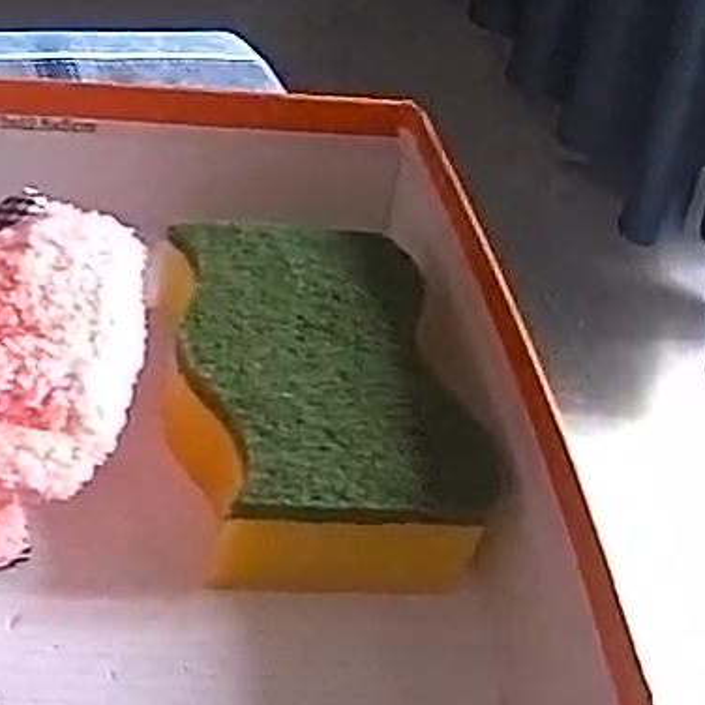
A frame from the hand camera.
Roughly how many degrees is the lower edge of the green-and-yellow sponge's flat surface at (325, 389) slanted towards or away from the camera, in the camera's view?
49° towards.
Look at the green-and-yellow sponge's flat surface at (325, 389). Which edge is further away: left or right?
Right.
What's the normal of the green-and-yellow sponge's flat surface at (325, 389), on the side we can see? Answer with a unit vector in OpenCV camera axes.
[0.24, -0.75, -0.61]
